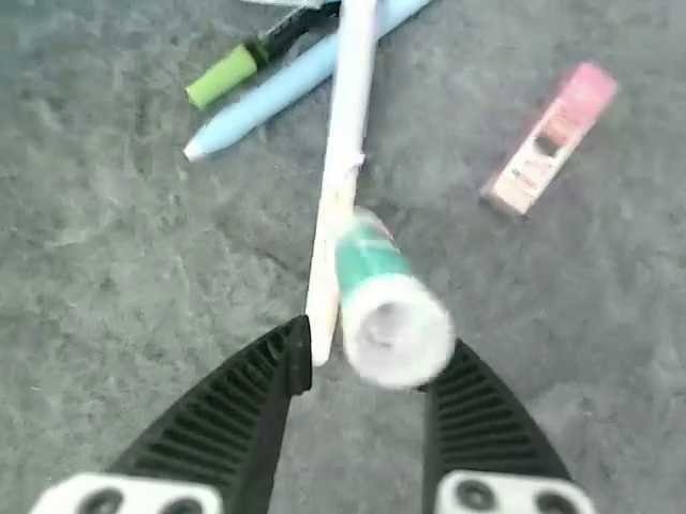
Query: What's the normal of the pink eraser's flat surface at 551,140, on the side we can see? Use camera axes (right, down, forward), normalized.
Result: (0.03, 0.03, -1.00)
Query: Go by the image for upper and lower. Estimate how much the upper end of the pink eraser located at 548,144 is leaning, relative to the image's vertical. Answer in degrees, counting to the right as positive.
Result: 37
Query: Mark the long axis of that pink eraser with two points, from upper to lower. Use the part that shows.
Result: 603,71 and 500,208
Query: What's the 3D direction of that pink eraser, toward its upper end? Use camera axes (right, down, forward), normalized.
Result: (0.60, -0.80, -0.01)
